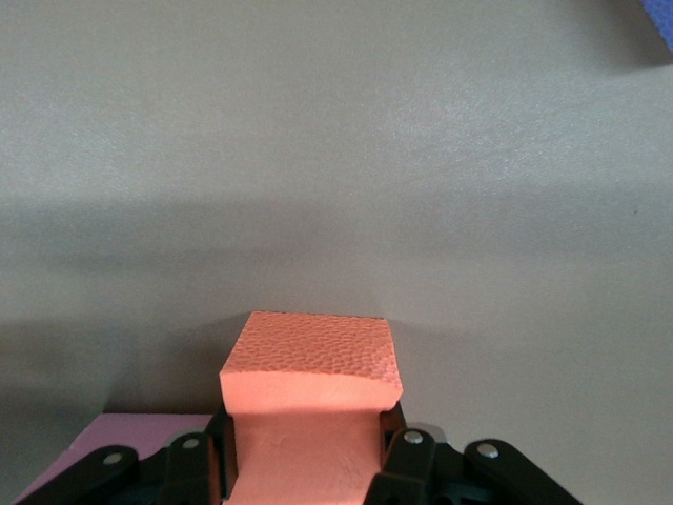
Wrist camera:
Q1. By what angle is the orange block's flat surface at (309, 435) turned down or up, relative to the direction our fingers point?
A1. down by 2 deg

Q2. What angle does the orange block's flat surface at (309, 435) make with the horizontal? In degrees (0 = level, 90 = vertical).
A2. 1 deg

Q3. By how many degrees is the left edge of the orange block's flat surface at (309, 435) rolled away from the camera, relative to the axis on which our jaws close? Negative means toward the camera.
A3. -1

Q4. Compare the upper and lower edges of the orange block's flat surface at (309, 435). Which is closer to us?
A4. upper

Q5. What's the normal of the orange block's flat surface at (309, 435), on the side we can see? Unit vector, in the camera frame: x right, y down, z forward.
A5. (0.02, 0.14, -0.99)

